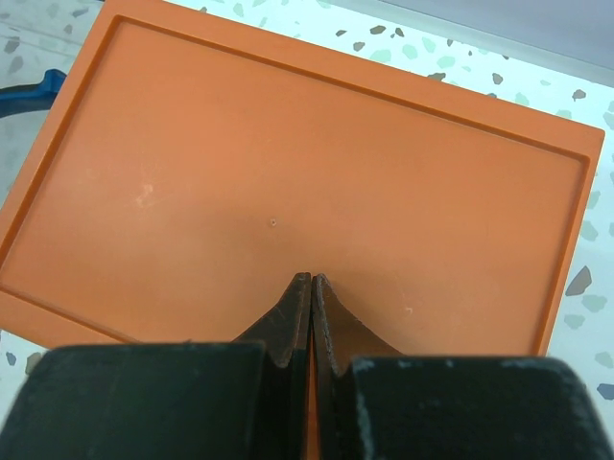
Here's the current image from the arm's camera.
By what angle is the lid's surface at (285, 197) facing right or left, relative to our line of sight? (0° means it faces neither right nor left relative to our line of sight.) left by 8°
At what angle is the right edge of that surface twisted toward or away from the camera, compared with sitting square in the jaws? toward the camera by 3°
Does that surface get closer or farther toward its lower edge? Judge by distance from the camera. closer
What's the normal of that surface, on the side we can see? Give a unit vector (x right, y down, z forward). [-0.07, -0.17, -0.98]
